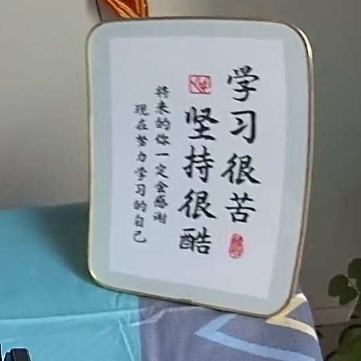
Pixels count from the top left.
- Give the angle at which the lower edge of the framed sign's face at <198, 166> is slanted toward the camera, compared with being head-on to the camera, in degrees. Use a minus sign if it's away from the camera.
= -5
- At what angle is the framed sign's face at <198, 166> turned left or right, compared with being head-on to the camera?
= Left by 8°.
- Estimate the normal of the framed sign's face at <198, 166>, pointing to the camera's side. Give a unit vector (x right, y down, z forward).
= [-0.18, 0.11, -0.98]
